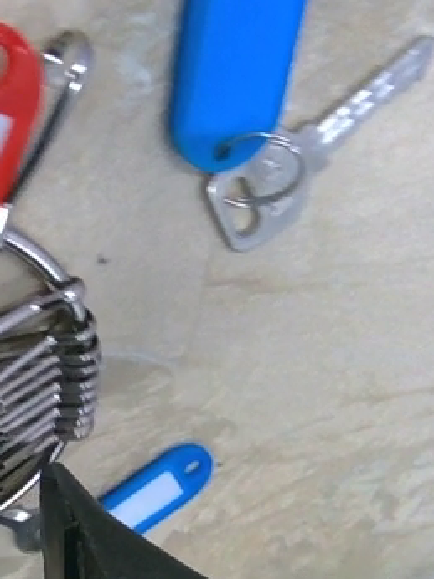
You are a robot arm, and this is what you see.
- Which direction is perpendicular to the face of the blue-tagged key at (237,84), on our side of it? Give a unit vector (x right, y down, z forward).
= [0.49, 0.44, -0.76]
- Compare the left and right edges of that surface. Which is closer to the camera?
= left
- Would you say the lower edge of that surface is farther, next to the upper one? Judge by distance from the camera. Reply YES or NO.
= YES
